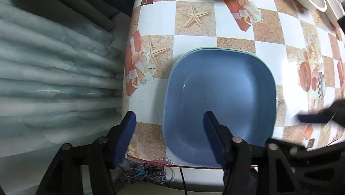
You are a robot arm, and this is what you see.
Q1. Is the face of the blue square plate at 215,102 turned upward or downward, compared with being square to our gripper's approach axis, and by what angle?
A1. Up by 20°

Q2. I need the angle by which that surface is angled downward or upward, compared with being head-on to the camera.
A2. Down by 5°

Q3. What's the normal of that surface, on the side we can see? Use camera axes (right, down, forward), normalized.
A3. (-0.18, 0.06, -0.98)

